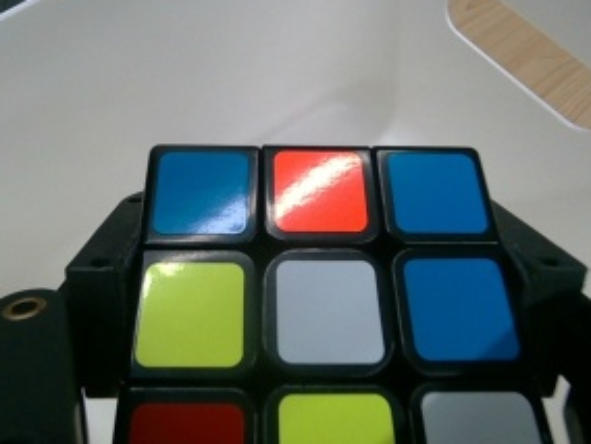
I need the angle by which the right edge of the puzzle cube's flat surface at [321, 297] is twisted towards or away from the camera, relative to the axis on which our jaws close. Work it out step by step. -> Normal (right, down, forward): (0.07, -0.42, -0.91)
Line between the fingertips: (1.00, 0.00, 0.09)
Result: 0°
